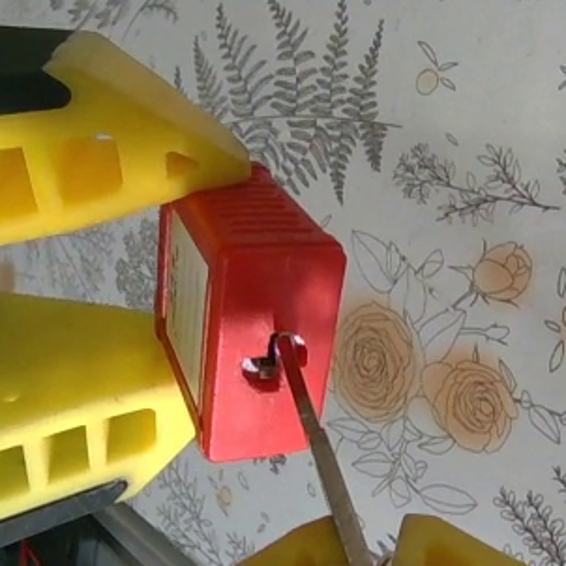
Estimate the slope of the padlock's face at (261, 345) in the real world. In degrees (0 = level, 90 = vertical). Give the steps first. Normal (right, down, forward): x=0.26, y=0.42, z=-0.87
Up: x=-0.77, y=-0.01, z=-0.64
Result: 70°.
